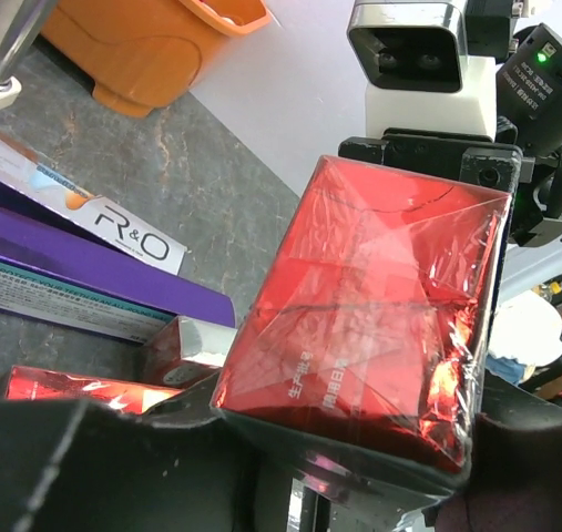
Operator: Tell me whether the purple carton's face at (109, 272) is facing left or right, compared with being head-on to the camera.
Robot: Right
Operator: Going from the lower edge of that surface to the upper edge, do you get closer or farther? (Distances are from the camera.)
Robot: Farther
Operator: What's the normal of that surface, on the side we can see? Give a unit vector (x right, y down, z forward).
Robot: (0.65, -0.54, -0.53)
